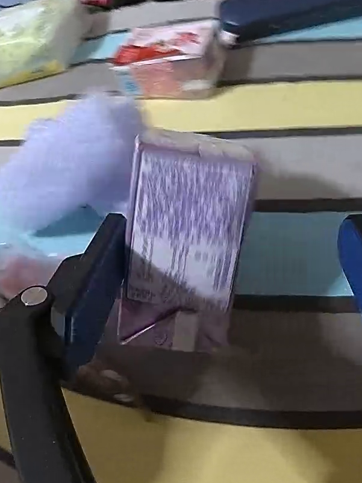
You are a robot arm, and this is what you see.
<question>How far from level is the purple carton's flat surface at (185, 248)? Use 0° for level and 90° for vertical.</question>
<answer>48°</answer>
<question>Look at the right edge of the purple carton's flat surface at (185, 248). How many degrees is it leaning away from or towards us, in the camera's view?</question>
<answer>Towards by 4°</answer>
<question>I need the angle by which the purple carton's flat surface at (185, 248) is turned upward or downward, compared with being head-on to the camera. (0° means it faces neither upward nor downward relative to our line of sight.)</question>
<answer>Down by 19°</answer>
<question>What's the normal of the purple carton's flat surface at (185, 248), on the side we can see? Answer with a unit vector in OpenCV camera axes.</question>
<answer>(-0.07, 0.31, -0.95)</answer>
